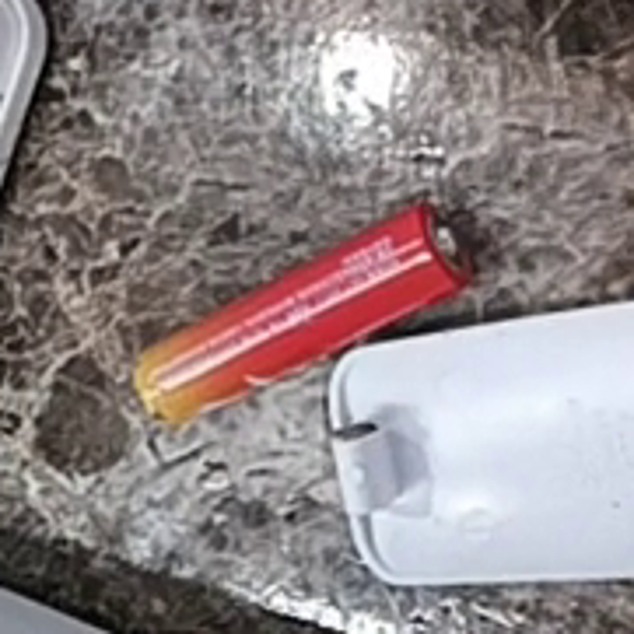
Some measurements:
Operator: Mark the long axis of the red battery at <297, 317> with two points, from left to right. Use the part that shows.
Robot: <142, 398> and <454, 239>
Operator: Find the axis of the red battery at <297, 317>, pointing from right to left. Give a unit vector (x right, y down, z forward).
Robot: (-0.79, 0.41, 0.45)
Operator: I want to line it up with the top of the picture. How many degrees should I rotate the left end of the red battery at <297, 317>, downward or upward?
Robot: Turn it 27 deg upward.
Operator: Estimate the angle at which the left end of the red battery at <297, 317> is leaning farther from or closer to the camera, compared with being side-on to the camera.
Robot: 28 deg farther from the camera.
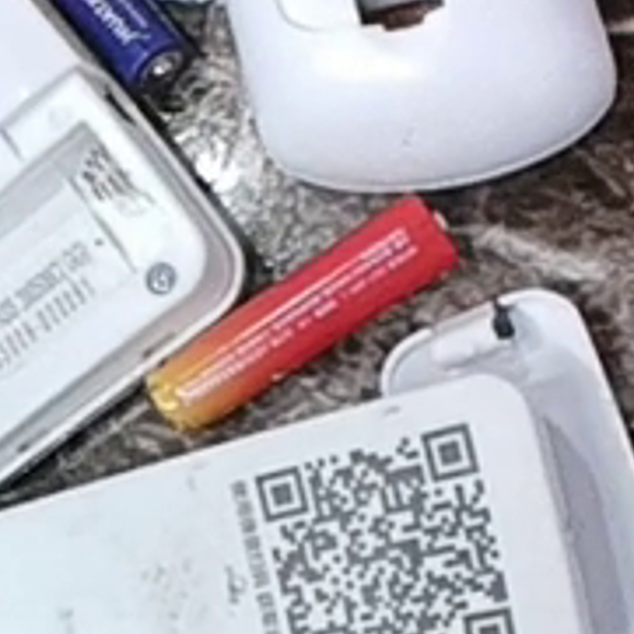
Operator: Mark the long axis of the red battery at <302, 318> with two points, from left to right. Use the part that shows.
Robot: <162, 414> and <442, 223>
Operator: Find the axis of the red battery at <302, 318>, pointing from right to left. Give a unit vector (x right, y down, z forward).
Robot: (-0.82, 0.56, 0.12)
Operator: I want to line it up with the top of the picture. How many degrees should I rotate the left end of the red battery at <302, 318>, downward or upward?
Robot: Turn it 34 deg upward.
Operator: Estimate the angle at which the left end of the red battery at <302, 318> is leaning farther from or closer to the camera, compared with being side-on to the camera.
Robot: 8 deg farther from the camera.
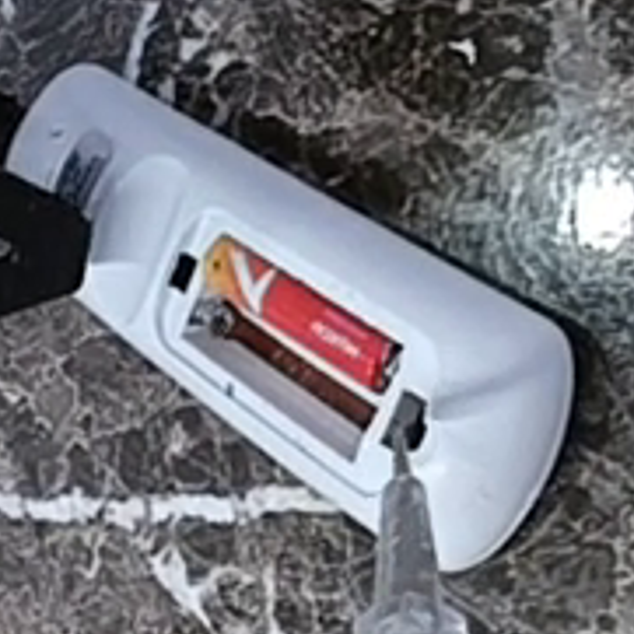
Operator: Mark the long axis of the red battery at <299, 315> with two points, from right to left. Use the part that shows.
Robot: <394, 373> and <205, 255>
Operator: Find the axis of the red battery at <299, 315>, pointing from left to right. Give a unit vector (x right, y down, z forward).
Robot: (0.69, 0.43, -0.58)
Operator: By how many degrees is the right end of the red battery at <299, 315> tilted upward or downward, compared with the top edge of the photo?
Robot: 32 deg downward.
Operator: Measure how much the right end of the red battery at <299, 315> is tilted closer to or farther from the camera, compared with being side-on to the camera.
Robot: 37 deg closer to the camera.
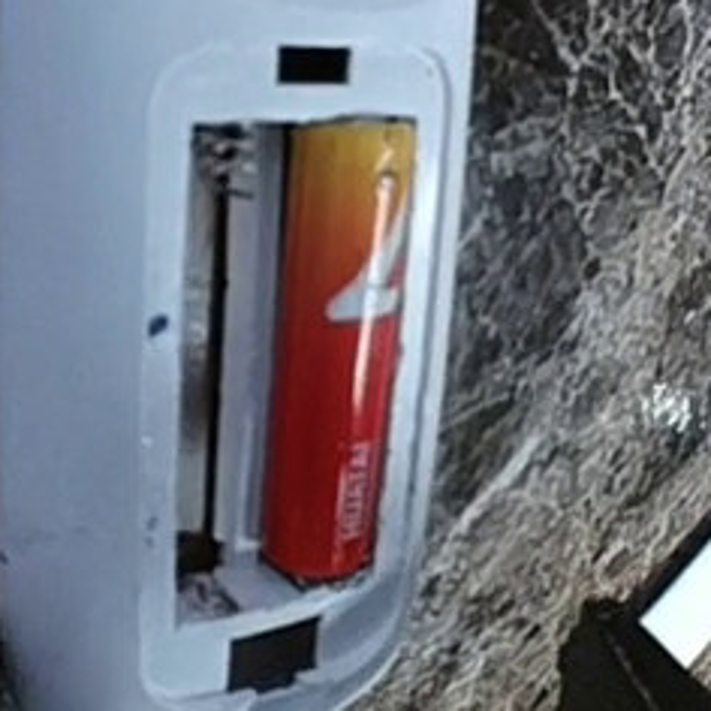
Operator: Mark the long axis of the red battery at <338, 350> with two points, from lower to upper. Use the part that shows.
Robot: <313, 581> and <359, 118>
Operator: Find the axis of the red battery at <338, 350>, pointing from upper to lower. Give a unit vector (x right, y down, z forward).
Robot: (-0.09, 0.93, 0.36)
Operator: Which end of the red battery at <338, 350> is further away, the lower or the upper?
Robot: The lower end.
